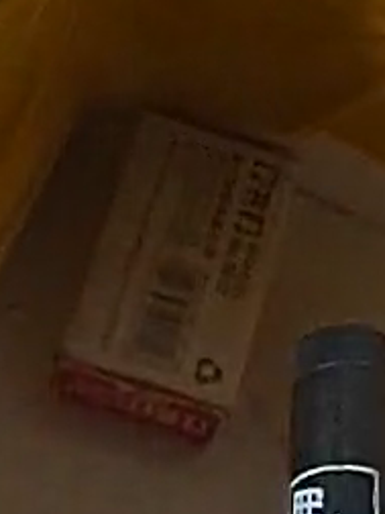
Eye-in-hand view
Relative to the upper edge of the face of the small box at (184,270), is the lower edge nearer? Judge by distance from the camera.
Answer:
Yes
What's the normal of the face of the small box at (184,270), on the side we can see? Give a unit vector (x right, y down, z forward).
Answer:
(0.20, -0.52, -0.83)
